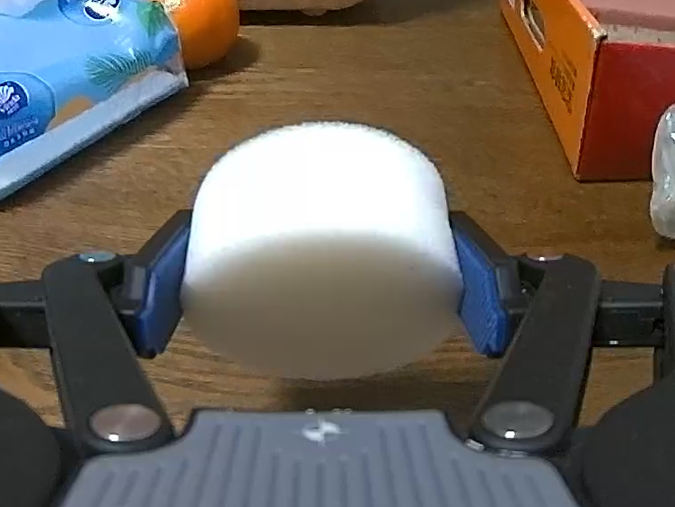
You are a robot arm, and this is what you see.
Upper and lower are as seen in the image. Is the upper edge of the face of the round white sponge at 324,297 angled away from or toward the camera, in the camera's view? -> Toward
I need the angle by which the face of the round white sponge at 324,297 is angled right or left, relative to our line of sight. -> 2° right
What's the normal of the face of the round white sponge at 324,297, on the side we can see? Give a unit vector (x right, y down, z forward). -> x=0.04, y=0.72, z=-0.70
